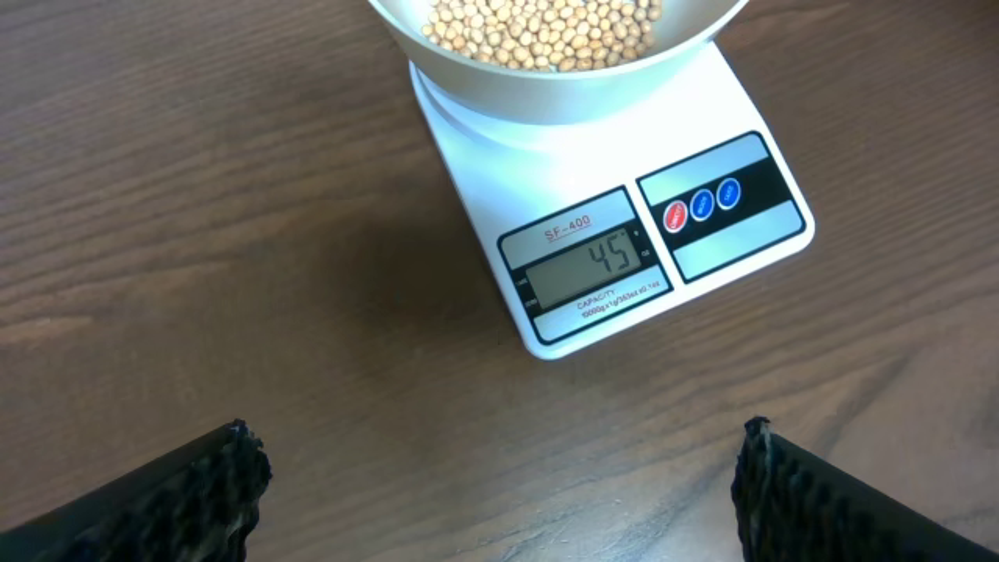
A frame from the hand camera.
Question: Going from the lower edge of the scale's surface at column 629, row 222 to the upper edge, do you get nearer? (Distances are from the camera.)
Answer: no

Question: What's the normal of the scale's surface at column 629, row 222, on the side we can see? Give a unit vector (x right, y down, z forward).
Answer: x=0.01, y=-0.15, z=-0.99

